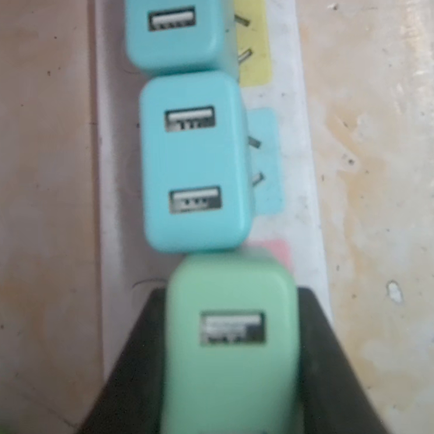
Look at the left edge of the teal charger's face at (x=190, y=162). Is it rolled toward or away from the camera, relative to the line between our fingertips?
Away.

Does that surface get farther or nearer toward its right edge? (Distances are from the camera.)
Nearer.

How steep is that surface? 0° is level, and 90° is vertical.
6°.

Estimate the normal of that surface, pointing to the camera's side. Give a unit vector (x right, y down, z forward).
[-0.19, 0.03, -0.98]

